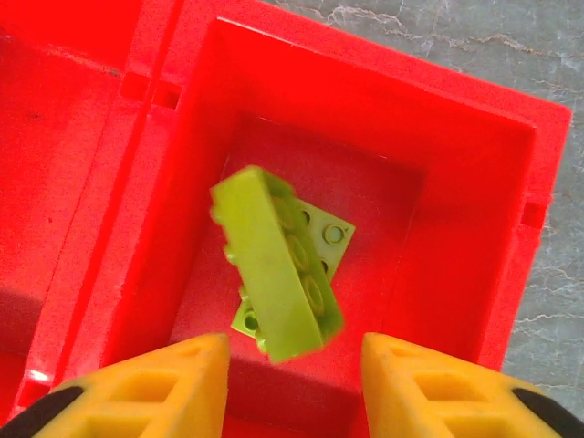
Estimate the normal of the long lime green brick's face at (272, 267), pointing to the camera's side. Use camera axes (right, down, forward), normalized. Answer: (-0.17, 0.00, -0.99)
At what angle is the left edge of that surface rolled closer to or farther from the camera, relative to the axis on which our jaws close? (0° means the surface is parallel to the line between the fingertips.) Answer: 9° farther
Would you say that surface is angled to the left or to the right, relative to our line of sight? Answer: left
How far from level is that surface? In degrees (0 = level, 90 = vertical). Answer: 13°
